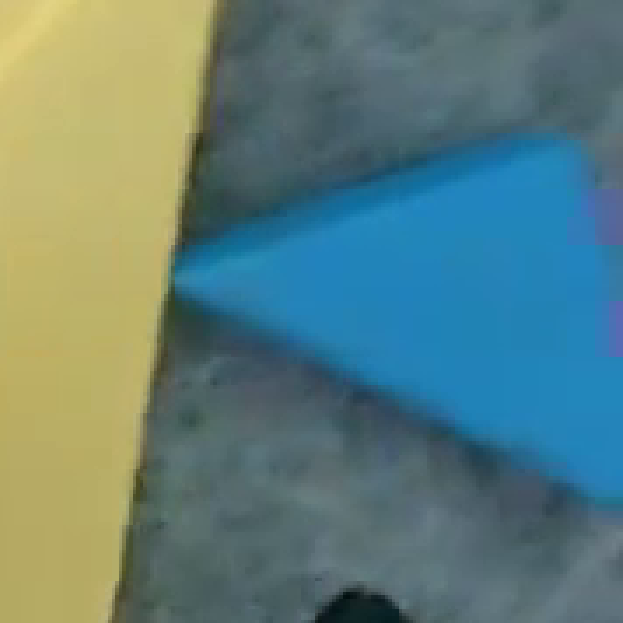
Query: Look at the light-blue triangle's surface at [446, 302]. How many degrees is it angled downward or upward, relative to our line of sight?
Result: 17 deg downward.
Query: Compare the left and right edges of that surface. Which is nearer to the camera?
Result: The left edge.
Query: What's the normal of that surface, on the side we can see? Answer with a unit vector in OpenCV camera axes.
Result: [0.50, 0.25, -0.83]
